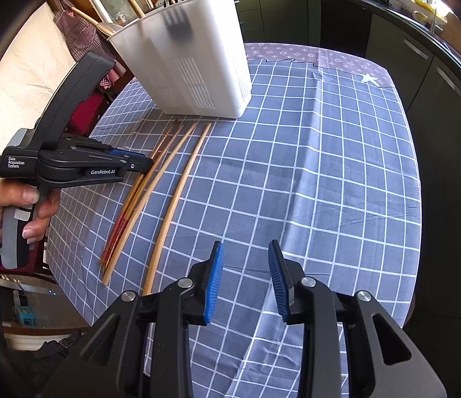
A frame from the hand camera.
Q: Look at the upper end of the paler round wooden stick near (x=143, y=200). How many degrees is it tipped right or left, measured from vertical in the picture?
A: right by 29 degrees
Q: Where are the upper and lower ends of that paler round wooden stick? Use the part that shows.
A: (x=196, y=122) and (x=104, y=285)
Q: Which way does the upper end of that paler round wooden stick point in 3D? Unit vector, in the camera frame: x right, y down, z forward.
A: x=0.48, y=-0.85, z=0.20
